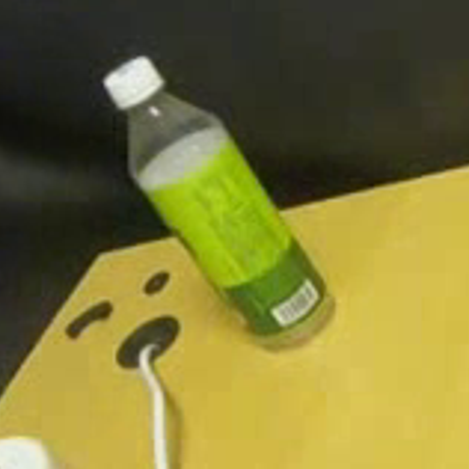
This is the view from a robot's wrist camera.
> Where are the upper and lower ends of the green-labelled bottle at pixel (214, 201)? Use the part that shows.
(124, 64) and (309, 336)
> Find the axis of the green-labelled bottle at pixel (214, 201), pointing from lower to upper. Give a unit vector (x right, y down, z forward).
[-0.52, -0.85, -0.06]
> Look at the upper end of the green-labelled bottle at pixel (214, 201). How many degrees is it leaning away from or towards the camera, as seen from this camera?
towards by 1 deg
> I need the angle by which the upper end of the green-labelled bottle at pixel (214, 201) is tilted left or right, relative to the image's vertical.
left by 34 deg
